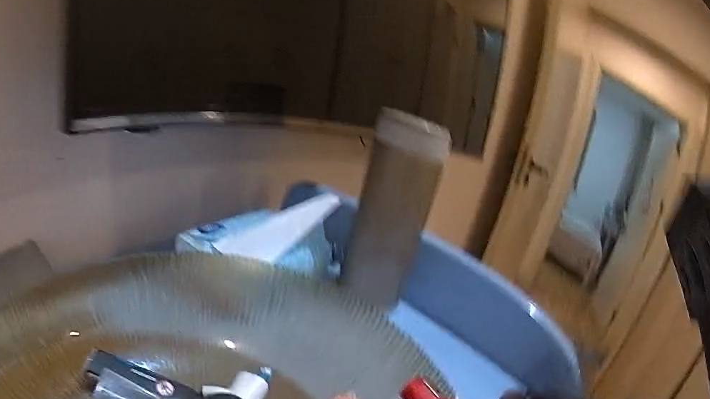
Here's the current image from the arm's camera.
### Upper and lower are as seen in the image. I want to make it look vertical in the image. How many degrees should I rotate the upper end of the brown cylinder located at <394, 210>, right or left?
Turn it left by 17 degrees.

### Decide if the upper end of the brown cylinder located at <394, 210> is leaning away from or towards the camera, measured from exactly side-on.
Towards.

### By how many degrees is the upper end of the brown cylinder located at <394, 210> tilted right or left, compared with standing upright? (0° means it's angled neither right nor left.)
0 degrees.

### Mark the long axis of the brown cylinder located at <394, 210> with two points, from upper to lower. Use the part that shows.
<420, 117> and <363, 303>

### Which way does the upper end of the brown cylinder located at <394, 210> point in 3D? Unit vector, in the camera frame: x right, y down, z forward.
[0.27, -0.93, -0.26]

